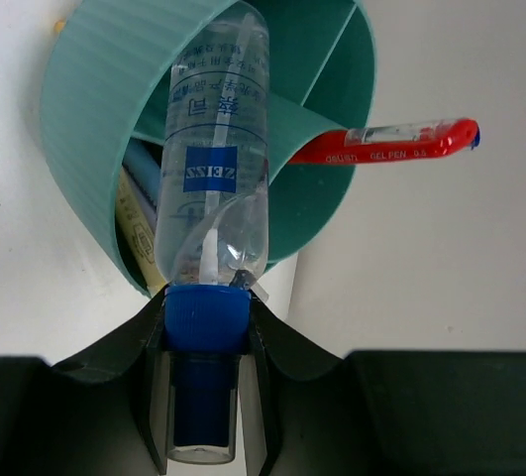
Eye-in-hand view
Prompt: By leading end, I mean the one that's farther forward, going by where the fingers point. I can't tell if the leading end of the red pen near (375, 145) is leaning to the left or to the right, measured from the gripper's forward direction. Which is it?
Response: to the left

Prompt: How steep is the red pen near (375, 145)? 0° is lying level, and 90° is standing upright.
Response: 61 degrees

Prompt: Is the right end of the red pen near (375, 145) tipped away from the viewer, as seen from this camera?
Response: no

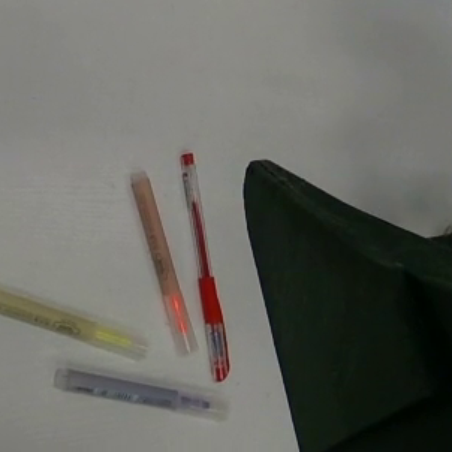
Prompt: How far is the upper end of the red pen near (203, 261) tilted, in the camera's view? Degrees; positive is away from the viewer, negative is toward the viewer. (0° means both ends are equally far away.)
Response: -5

